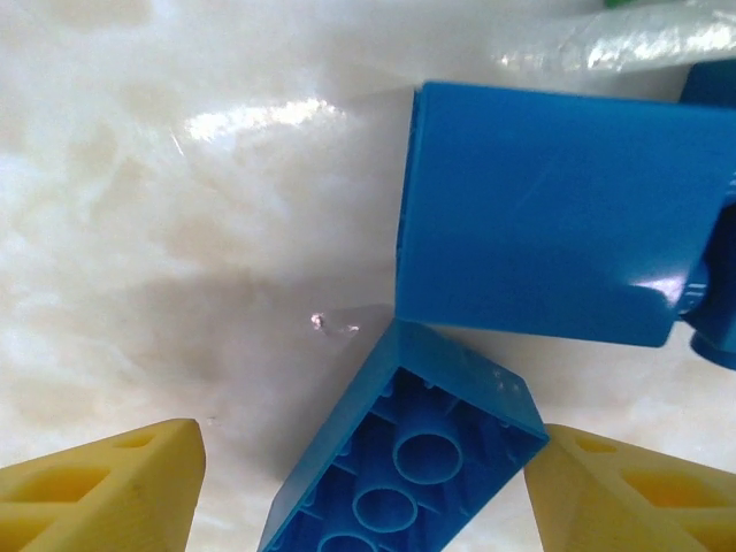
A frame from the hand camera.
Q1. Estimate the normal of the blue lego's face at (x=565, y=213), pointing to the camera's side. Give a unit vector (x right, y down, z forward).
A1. (-0.07, 0.37, -0.93)

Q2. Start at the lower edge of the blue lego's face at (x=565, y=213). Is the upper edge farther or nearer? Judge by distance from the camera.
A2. Nearer.

